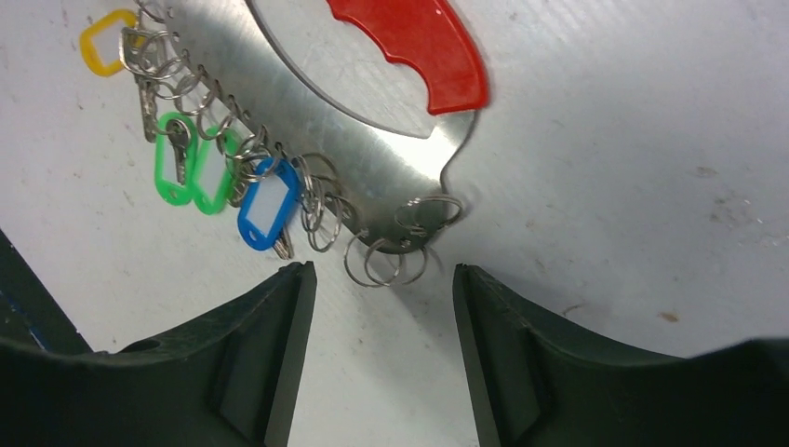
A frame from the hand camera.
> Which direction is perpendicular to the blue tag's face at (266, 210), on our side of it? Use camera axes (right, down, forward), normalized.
x=-0.43, y=0.22, z=-0.88
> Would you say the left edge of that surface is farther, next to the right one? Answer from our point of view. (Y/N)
Y
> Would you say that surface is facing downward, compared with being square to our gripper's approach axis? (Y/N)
N
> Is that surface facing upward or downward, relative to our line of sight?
Down
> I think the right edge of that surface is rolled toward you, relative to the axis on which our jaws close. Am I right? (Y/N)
Y
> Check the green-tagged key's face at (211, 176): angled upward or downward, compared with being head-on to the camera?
Down
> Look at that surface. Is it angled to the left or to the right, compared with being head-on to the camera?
Left
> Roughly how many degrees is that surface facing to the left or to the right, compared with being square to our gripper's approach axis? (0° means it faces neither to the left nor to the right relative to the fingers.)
29 deg left
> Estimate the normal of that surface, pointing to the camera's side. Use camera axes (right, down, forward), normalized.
x=-0.41, y=0.28, z=-0.87
